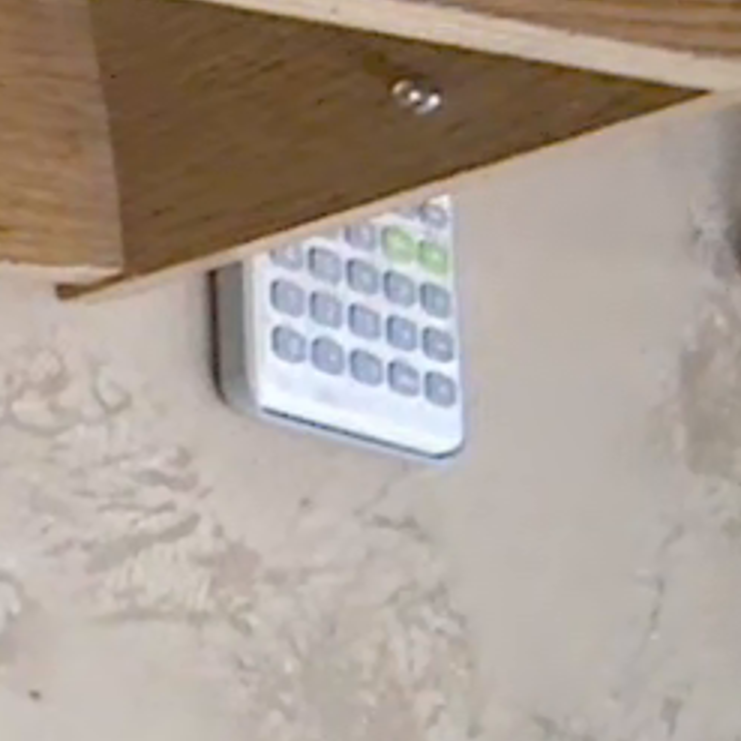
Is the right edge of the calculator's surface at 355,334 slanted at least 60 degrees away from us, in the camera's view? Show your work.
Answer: Normal (right, down, forward): x=0.76, y=-0.20, z=-0.61
Result: no
